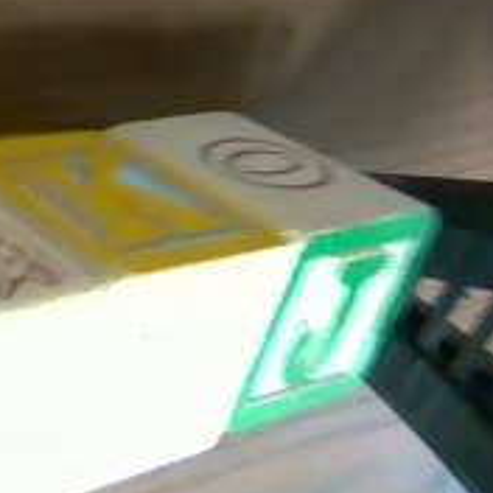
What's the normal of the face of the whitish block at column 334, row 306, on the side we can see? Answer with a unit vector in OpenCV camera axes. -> [0.76, 0.46, -0.46]
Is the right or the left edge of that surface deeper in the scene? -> Right
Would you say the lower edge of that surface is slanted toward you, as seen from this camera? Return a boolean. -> False
